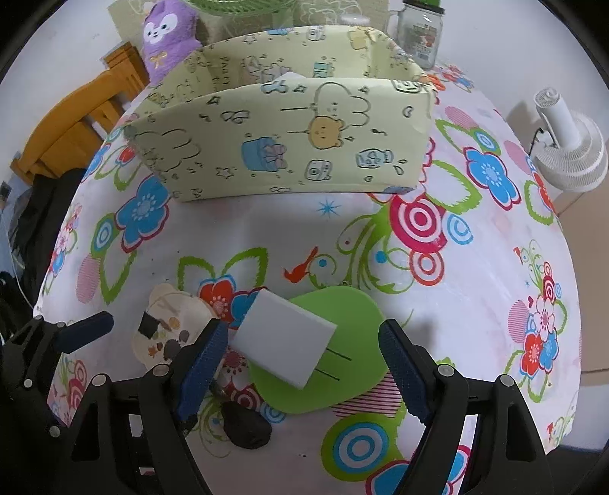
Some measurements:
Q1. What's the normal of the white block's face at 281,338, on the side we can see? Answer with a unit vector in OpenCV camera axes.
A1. [-0.10, -0.42, -0.90]

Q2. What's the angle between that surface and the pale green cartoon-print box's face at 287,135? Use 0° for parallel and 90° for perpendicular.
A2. 90°

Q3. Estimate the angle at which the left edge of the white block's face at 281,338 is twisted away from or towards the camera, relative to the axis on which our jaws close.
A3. Away by 6°

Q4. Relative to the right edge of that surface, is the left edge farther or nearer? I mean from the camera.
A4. Farther

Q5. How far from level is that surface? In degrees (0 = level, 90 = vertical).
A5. 2°

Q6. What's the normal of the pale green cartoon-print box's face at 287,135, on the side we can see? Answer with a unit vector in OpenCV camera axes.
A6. [-0.04, 0.91, -0.41]

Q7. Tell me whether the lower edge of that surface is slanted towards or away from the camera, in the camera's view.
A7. Away

